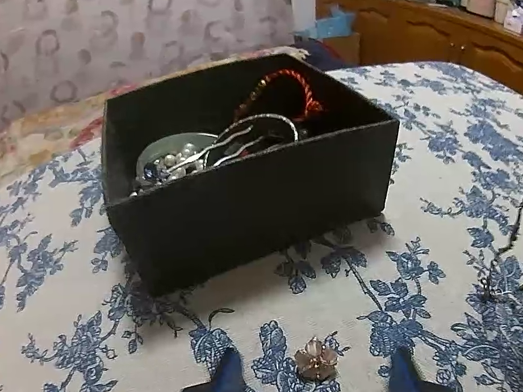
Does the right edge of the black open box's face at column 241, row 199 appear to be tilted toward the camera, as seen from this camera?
no
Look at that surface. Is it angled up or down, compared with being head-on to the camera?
down
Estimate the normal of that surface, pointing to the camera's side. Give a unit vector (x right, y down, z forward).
(0.37, 0.56, -0.74)
